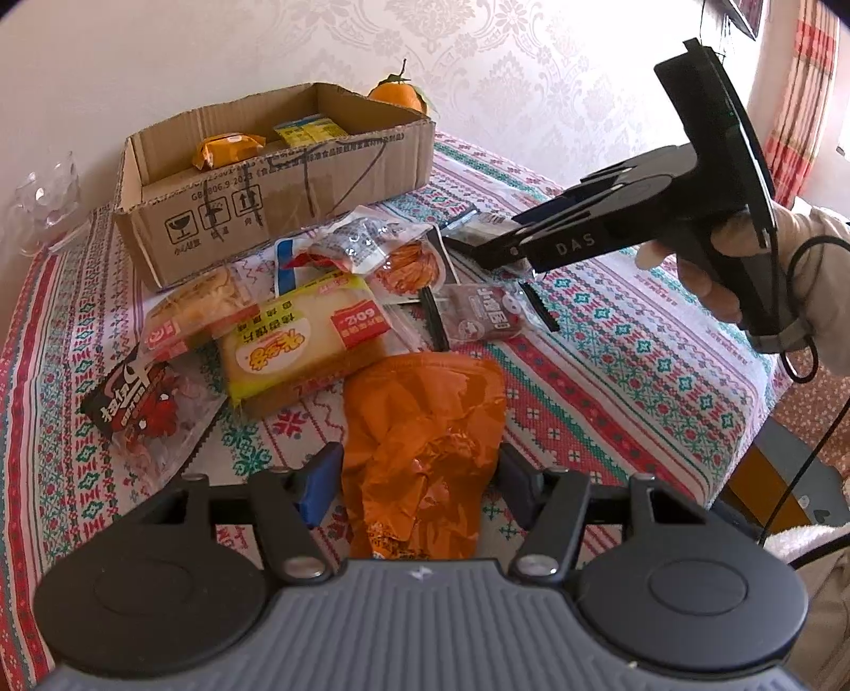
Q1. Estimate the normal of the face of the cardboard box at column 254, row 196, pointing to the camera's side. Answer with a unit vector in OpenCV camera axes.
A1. (0.60, 0.63, -0.49)

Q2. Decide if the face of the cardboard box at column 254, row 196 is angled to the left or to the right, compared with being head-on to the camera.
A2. Right

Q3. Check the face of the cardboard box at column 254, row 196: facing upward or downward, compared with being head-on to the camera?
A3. Down

